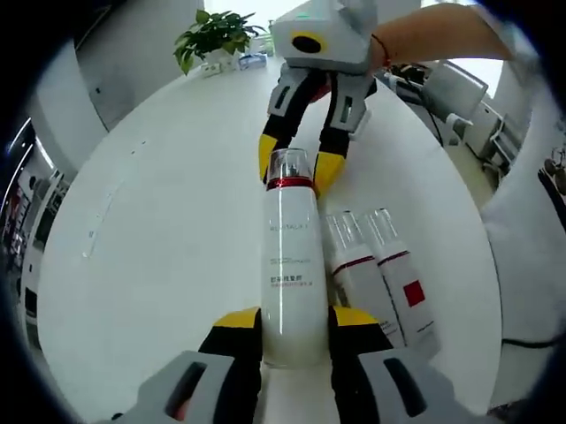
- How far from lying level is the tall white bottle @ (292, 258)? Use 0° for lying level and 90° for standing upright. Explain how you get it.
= Ends: upper (286, 149); lower (298, 367)
Axis, lower to upper (right, down, forward): x=-0.02, y=-0.84, z=0.54
Up: x=-0.10, y=-0.56, z=-0.82
Result: 2°
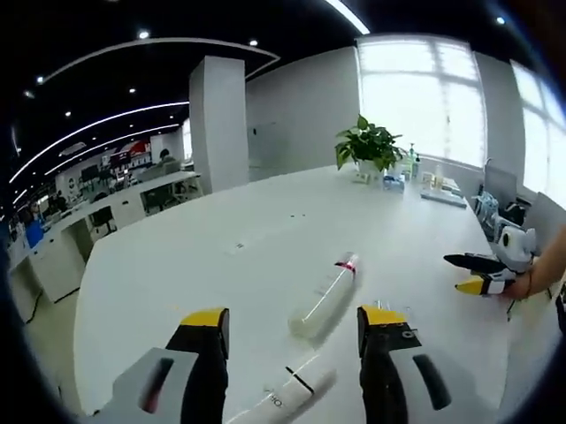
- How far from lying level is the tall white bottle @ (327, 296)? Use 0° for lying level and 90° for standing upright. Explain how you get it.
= Ends: upper (356, 254); lower (296, 336)
Axis, lower to upper (right, down, forward): x=0.64, y=-0.40, z=0.66
Up: x=-0.07, y=-0.93, z=-0.36
Result: 5°
